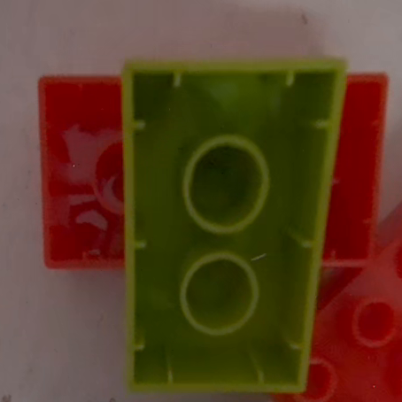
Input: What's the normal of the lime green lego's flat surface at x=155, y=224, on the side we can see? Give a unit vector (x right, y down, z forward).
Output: (0.16, 0.12, -0.98)
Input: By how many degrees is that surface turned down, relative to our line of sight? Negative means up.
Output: 9
